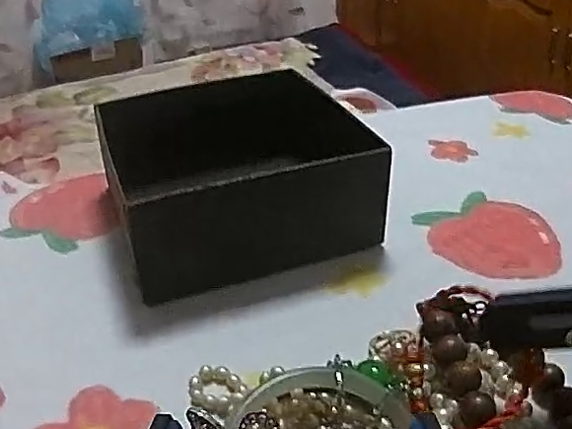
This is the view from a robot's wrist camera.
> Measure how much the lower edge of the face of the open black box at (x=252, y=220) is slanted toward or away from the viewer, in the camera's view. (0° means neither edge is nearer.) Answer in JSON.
{"direction": "away", "degrees": 33}
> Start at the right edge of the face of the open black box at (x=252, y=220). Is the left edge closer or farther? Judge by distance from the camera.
Closer.
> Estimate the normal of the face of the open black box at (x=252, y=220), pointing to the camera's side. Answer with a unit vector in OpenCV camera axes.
x=0.38, y=0.50, z=-0.78
